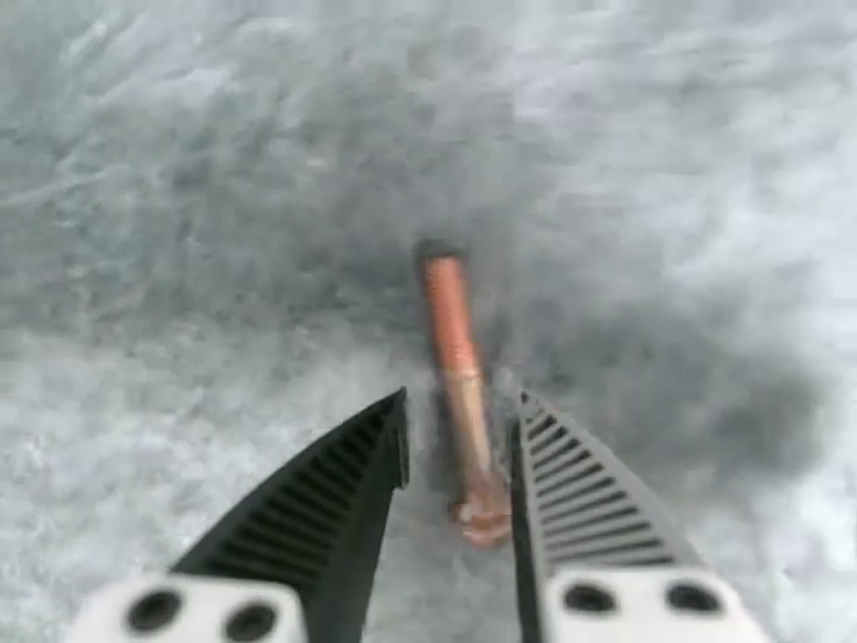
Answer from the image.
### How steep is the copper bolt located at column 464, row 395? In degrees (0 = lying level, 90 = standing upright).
1 degree

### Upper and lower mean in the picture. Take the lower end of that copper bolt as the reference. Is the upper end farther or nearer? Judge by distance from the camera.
Nearer

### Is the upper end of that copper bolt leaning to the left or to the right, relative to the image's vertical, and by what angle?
10 degrees left

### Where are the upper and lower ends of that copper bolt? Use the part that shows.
column 439, row 255 and column 491, row 545

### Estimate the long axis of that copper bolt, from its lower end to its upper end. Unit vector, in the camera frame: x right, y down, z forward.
x=-0.18, y=-0.96, z=-0.23

